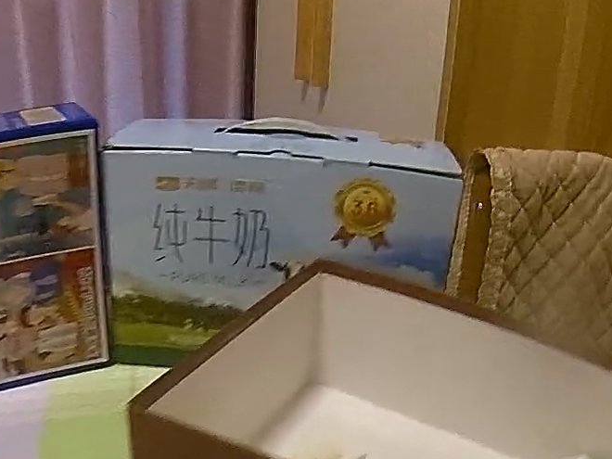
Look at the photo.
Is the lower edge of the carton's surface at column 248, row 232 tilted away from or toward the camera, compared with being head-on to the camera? Away from the camera.
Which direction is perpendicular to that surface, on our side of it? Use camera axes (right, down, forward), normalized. x=-0.05, y=0.34, z=-0.94
